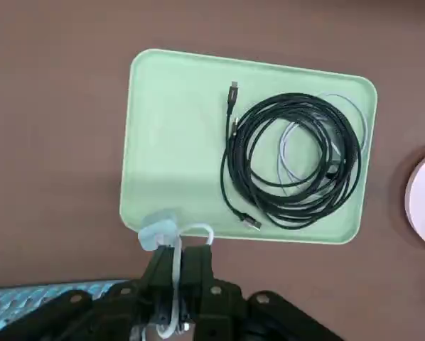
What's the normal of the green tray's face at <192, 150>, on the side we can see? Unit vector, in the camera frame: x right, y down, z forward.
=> (0.14, 0.07, -0.99)
